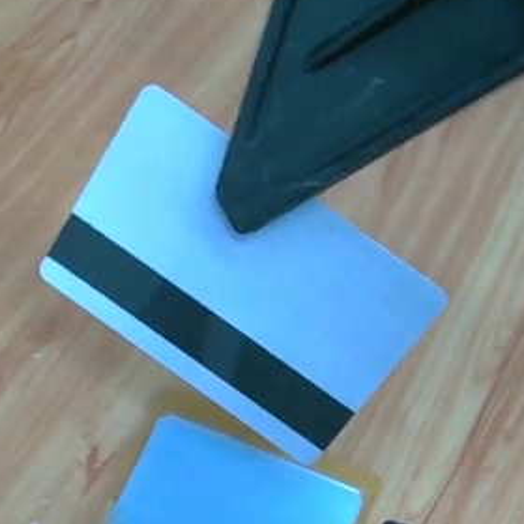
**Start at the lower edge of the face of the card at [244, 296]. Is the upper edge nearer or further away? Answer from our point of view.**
Nearer

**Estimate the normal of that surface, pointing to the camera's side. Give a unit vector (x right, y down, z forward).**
x=-0.11, y=0.12, z=-0.99

